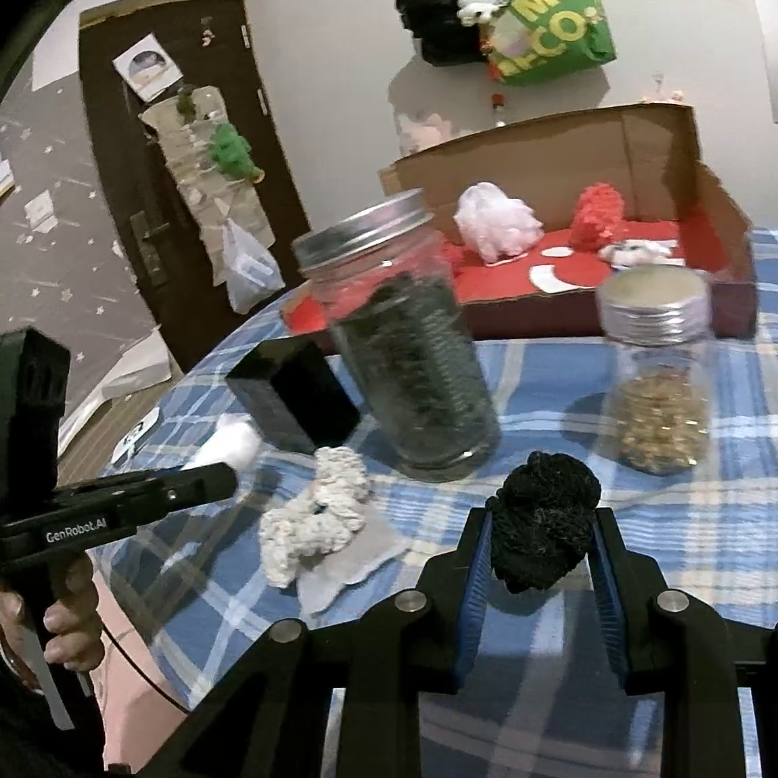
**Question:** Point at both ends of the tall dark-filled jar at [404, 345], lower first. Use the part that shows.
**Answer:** [461, 477] and [355, 211]

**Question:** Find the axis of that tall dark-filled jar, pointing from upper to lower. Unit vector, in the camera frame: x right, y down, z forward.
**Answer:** [0.39, 0.80, 0.45]

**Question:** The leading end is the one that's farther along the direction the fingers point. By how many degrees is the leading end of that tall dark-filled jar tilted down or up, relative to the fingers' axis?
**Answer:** Down by 67 deg.

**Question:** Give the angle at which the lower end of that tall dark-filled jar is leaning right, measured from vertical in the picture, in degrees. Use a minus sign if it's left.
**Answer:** 22

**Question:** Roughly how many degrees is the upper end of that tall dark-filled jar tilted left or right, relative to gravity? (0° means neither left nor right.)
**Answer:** Right by 2 deg.

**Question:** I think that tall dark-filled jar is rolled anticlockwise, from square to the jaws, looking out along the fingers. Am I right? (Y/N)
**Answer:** Y

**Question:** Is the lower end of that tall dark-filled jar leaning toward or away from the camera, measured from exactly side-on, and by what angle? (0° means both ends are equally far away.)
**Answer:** Away by 26 deg.

